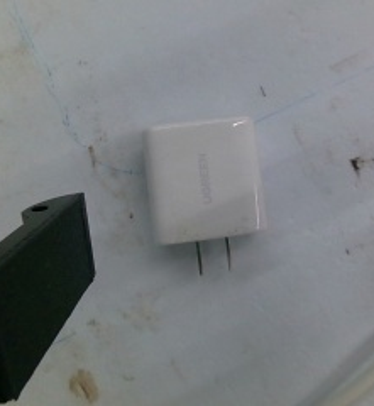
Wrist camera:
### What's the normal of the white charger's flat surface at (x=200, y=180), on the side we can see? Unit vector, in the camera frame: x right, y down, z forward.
(-0.05, -0.09, -0.99)

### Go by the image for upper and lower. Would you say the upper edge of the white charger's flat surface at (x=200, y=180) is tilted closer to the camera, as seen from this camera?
no

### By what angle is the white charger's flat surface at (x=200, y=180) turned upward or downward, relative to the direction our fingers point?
23° up

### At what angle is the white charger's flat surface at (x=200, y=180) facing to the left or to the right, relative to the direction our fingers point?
4° right

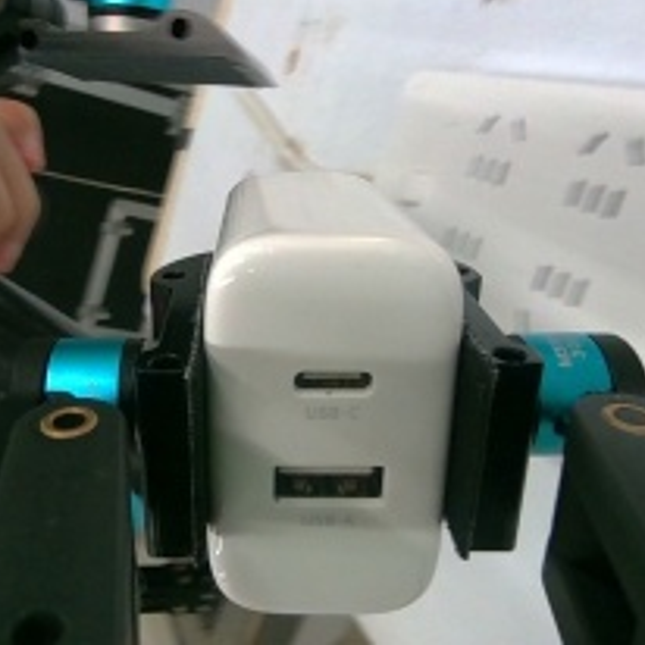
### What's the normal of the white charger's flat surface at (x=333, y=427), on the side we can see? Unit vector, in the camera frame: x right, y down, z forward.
(0.10, 0.34, -0.94)

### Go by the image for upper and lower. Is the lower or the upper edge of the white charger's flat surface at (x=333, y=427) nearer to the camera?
upper

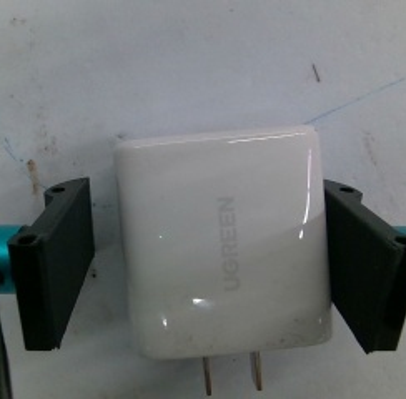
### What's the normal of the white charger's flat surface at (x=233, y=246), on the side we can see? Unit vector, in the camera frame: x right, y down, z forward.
(0.10, 0.02, -1.00)

